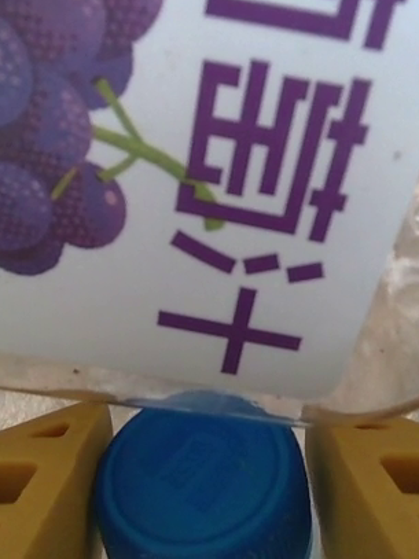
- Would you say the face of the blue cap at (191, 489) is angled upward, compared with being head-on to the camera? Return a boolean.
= True
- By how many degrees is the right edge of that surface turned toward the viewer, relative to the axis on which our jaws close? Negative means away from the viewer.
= 7
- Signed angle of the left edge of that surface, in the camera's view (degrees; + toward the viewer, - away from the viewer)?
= -8
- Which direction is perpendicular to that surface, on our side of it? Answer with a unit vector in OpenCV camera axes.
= (-0.11, -0.63, -0.77)
